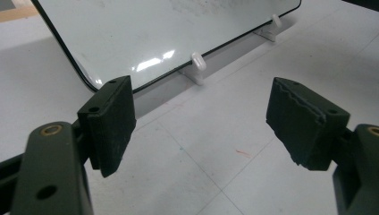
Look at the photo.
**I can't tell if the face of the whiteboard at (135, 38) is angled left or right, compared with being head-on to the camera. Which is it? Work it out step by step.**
Normal (right, down, forward): (0.49, -0.11, -0.86)
Result: right

